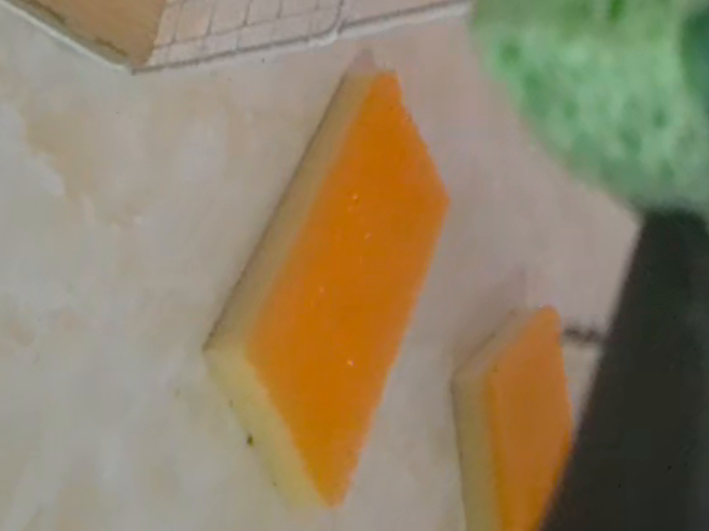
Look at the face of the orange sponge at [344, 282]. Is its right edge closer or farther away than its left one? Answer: Farther away.
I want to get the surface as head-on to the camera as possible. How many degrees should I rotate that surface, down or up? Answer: Turn it 6° down.
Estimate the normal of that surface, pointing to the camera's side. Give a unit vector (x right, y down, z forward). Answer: (0.81, -0.06, -0.58)
